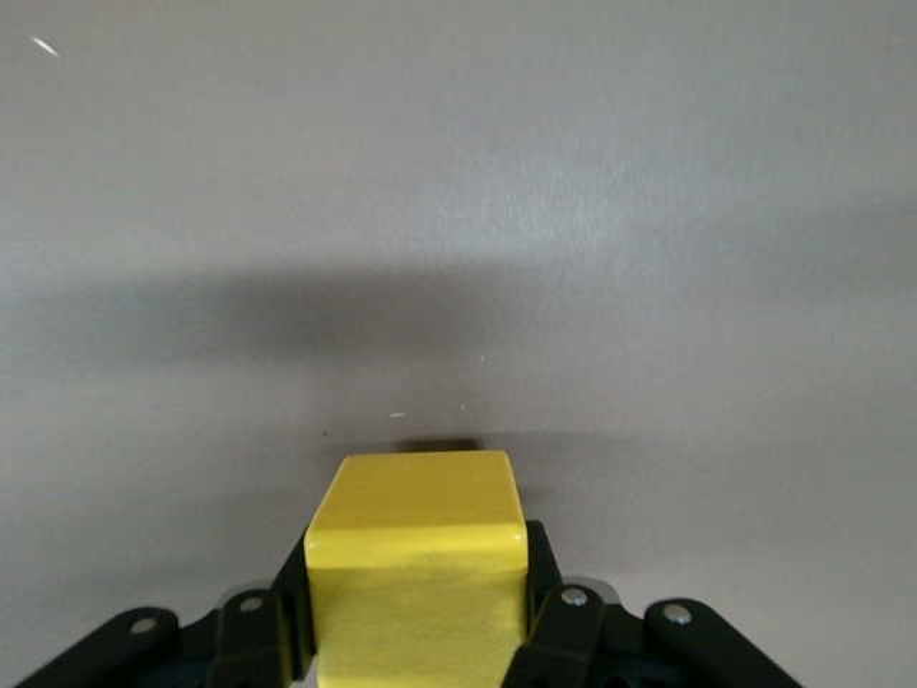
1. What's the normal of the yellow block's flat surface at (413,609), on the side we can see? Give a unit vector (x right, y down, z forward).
(0.01, 0.16, -0.99)
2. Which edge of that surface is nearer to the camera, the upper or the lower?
The upper edge
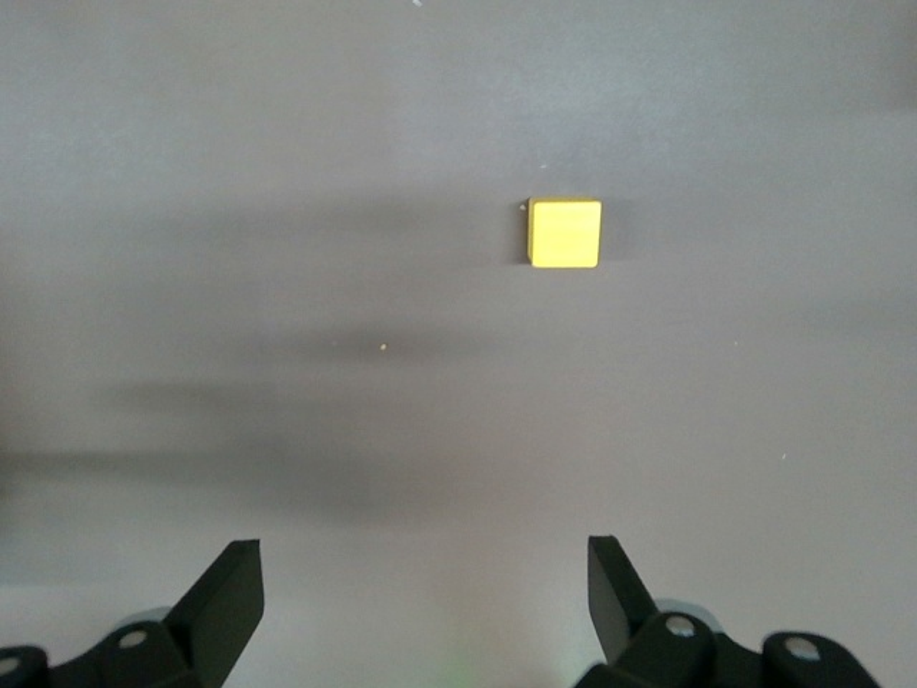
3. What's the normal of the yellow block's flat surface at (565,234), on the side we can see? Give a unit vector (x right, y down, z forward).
(-0.01, 0.28, -0.96)
